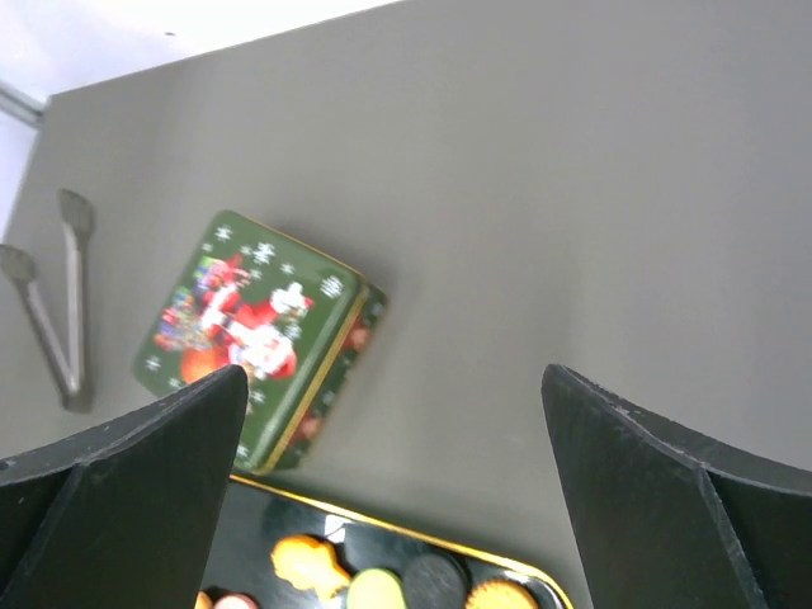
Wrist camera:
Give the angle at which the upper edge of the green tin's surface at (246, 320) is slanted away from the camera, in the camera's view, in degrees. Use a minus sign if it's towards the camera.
16
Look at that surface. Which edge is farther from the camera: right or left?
Left.
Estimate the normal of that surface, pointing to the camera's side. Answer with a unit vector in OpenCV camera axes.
x=-0.38, y=-0.24, z=-0.89
